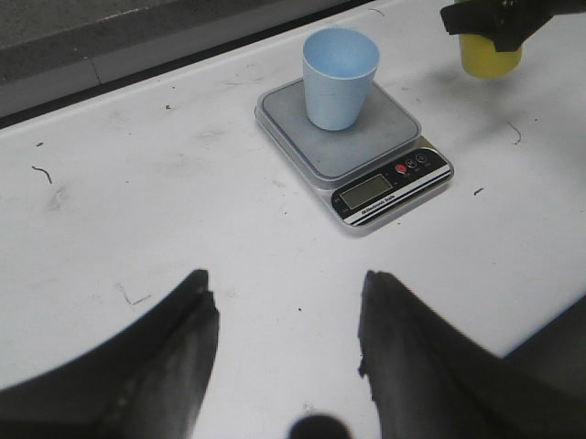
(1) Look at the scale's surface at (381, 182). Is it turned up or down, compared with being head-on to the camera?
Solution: up
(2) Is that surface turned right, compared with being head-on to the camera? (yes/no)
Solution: yes
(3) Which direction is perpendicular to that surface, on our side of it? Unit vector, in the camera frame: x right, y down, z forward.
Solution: [0.10, -0.46, -0.88]
